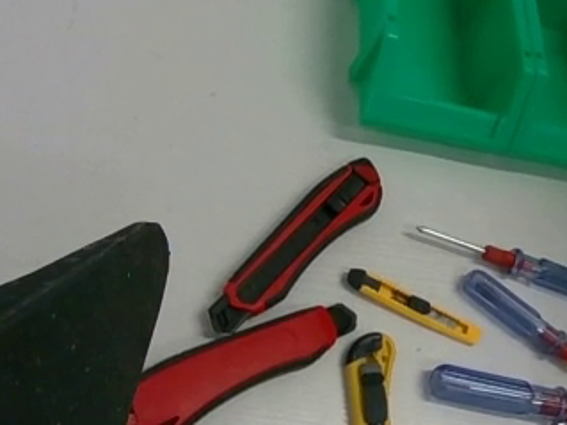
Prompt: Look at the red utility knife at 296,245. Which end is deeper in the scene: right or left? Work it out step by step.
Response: Ends: right 376,168; left 212,326
Axis, left to right (right, down, forward): [0.64, -0.59, 0.49]
Result: Right.

